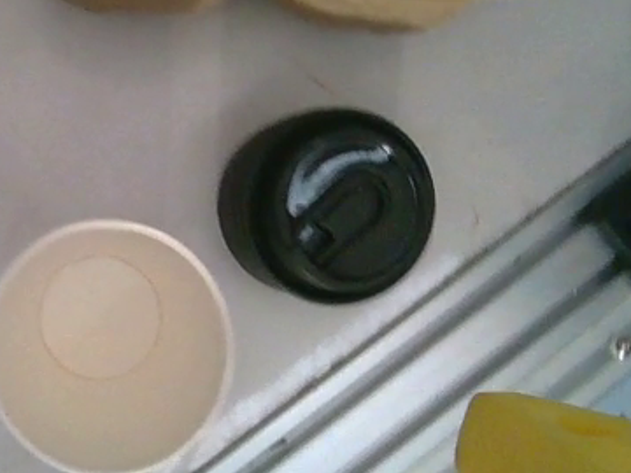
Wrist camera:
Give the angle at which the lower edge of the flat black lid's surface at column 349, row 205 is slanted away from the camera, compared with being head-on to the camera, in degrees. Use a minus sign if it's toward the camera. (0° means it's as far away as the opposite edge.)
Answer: 2
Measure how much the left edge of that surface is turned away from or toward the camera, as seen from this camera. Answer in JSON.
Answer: {"direction": "toward", "degrees": 26}
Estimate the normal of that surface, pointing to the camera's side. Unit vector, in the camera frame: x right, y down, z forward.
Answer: (0.40, 0.07, -0.91)
